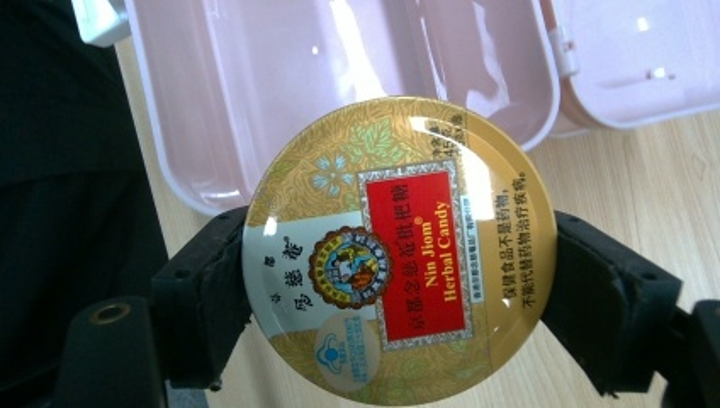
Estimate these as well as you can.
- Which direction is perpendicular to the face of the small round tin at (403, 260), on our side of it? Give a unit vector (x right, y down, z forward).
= x=0.03, y=0.10, z=-0.99
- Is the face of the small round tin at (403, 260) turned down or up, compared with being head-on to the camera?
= down
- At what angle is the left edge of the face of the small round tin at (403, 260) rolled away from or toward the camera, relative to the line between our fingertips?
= toward by 1 degree
